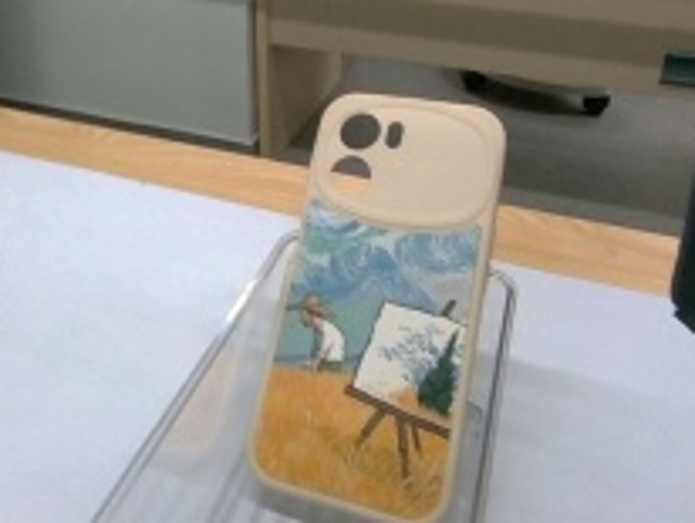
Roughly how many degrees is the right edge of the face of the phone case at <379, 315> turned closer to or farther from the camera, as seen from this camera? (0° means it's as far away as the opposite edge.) 8 degrees closer
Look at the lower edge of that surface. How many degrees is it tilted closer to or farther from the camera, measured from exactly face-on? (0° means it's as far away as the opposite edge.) 8 degrees closer
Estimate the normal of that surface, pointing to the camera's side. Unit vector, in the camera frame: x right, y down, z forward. [-0.17, -0.21, -0.96]
